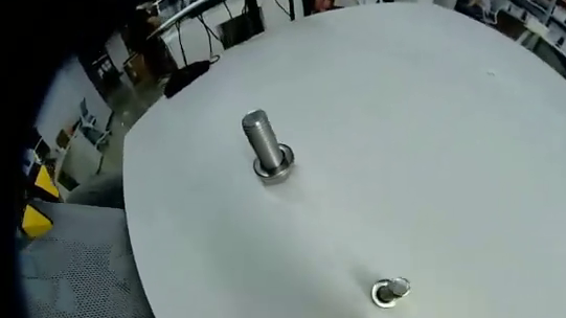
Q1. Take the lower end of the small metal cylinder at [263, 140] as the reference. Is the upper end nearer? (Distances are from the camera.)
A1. yes

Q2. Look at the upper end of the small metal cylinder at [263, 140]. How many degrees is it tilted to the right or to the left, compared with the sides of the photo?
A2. left by 24°

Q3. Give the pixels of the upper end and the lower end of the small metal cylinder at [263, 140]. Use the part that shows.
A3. [251, 112] and [276, 169]

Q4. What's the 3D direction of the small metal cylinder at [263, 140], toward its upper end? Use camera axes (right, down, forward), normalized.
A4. [-0.28, -0.65, -0.71]

